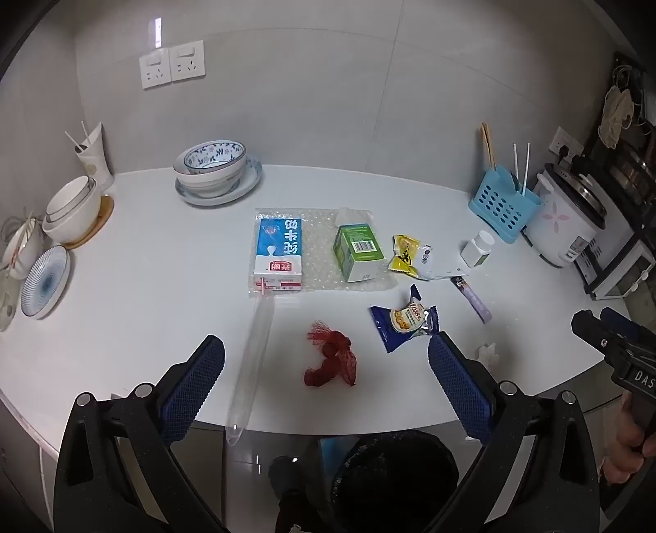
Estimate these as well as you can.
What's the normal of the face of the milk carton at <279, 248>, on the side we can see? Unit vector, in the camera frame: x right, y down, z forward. x=0.11, y=-0.59, z=-0.80
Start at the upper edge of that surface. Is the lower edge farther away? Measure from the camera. no
